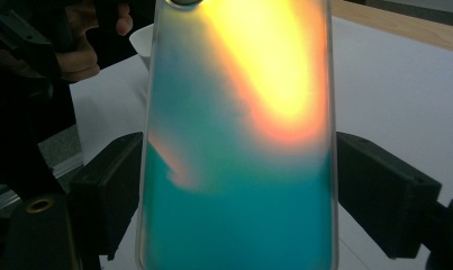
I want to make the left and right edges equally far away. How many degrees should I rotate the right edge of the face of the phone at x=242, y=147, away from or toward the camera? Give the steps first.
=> Normal (right, down, forward): [0.02, -0.16, -0.99]
Result: turn it 5° toward the camera
